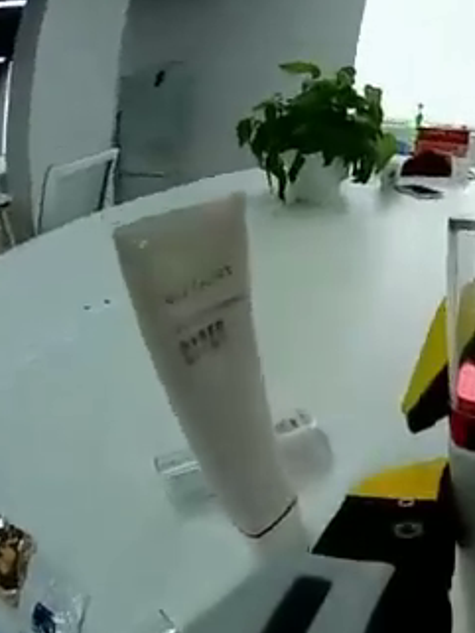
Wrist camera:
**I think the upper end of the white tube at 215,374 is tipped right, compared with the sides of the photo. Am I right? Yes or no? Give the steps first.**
Ends: upper 197,196; lower 270,544
Result: no

